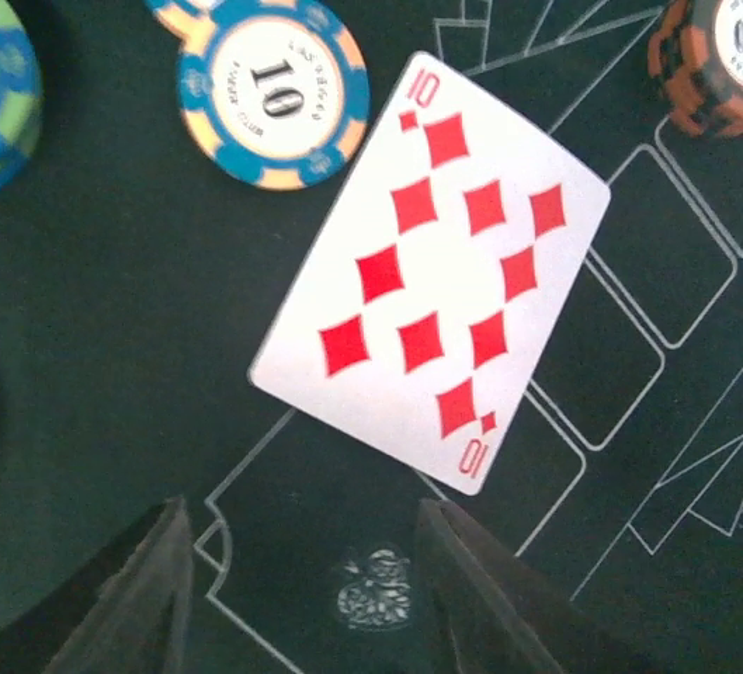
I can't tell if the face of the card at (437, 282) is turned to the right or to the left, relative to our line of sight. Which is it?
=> right
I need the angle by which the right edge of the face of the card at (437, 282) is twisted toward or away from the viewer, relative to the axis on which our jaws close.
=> away by 15 deg
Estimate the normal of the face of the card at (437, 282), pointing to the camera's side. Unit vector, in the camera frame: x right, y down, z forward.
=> x=0.39, y=0.00, z=-0.92
